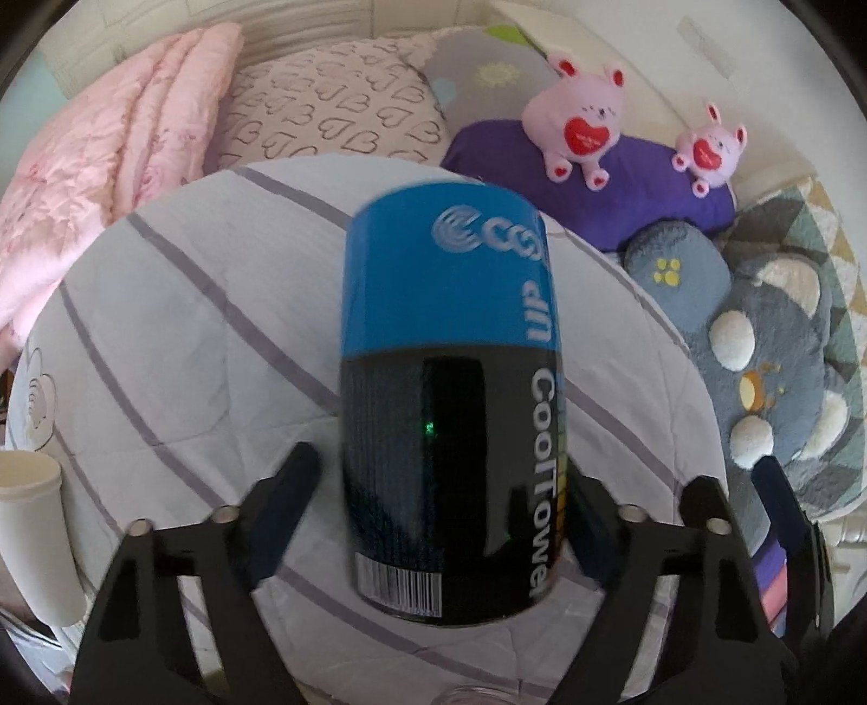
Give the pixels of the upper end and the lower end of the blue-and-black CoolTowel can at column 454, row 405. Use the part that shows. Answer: column 457, row 182 and column 441, row 625
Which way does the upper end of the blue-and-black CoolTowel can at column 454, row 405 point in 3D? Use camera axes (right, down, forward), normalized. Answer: x=0.04, y=-0.99, z=0.16
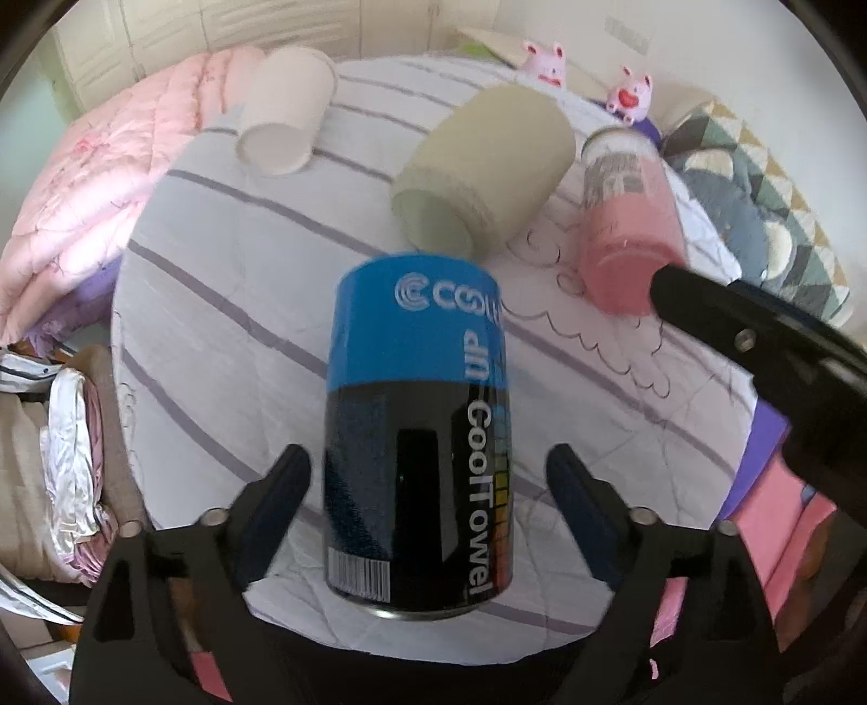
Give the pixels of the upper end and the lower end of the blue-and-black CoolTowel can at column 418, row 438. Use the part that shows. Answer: column 418, row 255 and column 420, row 618
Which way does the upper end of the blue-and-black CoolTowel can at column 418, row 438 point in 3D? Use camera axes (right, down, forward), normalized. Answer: x=-0.01, y=-0.94, z=0.33
